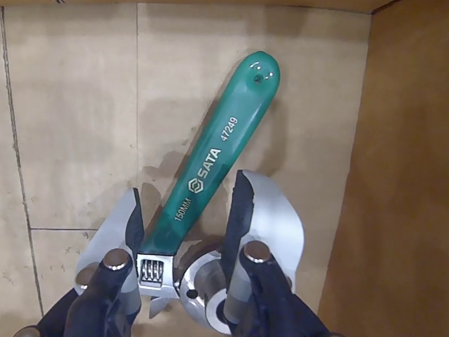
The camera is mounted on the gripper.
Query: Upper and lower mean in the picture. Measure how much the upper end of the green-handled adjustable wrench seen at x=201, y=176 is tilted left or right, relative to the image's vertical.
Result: Right by 29°
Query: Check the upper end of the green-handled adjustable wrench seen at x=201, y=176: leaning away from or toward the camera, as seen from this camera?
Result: Toward
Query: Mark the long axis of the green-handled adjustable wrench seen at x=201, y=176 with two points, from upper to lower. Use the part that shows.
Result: x=267, y=53 and x=137, y=292
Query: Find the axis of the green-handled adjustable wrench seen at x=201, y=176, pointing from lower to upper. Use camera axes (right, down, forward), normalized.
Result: (0.49, -0.87, -0.11)
